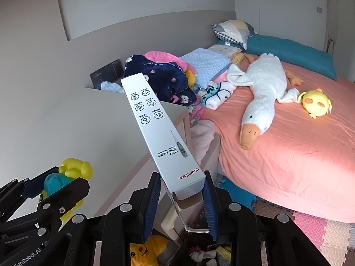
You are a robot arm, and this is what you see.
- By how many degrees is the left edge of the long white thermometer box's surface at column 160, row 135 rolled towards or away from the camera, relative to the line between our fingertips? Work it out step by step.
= Normal (right, down, forward): [-0.02, -0.61, -0.79]
Line between the fingertips: [1.00, 0.00, -0.02]
Result: 0°.
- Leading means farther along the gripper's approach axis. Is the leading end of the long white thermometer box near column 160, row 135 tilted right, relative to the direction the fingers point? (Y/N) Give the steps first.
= Ends: upper column 130, row 75; lower column 192, row 195
Axis, lower to upper (right, down, forward): [-0.43, -0.71, 0.56]
Fingers: [0.02, -0.23, 0.97]
Result: N
